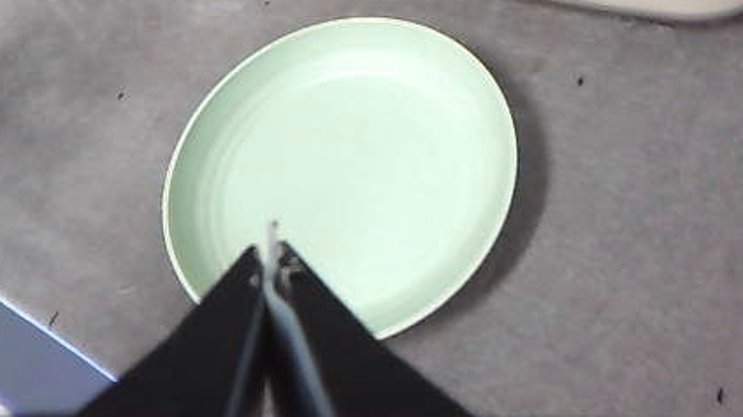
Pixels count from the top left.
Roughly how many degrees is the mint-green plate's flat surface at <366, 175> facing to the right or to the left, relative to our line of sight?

left by 18 deg

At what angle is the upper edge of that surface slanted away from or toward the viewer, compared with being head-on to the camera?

away by 27 deg

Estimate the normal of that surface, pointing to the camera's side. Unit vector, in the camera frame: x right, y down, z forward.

x=-0.28, y=-0.40, z=-0.87

